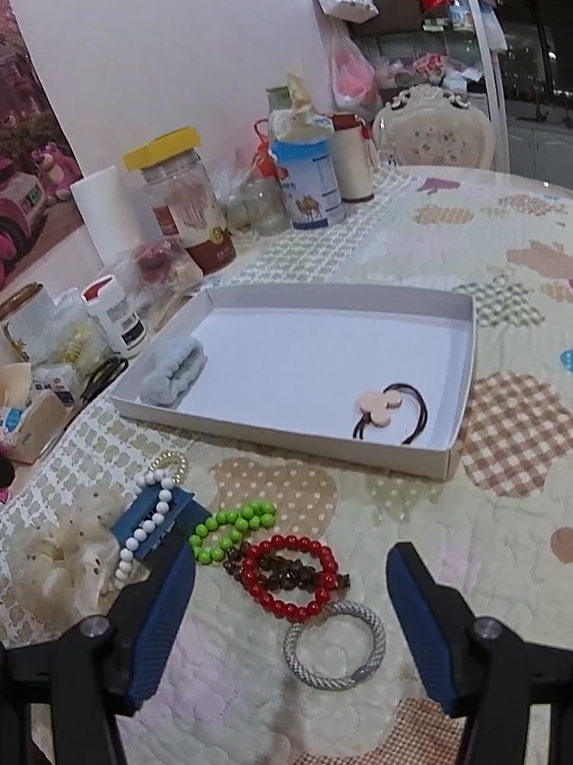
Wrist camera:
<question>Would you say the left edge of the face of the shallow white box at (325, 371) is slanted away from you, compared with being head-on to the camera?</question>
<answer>Yes.</answer>
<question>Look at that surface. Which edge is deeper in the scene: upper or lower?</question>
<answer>The upper edge.</answer>
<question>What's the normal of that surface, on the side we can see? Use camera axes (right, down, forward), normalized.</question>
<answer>[-0.25, -0.73, -0.64]</answer>
